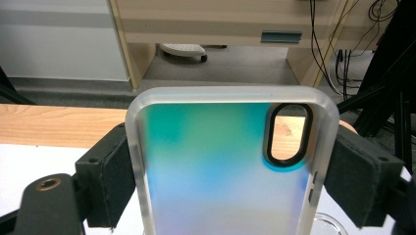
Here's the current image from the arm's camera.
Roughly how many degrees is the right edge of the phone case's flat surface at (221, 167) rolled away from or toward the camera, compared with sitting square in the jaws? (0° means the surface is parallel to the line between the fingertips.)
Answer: toward by 1 deg
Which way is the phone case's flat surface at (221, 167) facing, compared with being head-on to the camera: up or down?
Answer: down
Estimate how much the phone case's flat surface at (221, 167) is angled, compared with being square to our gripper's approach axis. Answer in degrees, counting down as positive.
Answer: 4
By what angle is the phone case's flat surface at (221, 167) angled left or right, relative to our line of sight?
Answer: right by 3 deg
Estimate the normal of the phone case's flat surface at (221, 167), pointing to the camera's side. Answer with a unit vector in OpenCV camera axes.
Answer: x=-0.01, y=0.38, z=-0.93
